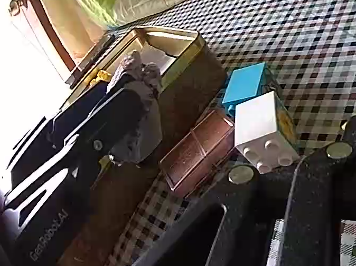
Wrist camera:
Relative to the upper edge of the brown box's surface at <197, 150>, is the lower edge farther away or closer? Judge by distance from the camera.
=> closer
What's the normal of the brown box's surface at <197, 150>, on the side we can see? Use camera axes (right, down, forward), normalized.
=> x=-0.61, y=-0.63, z=-0.48
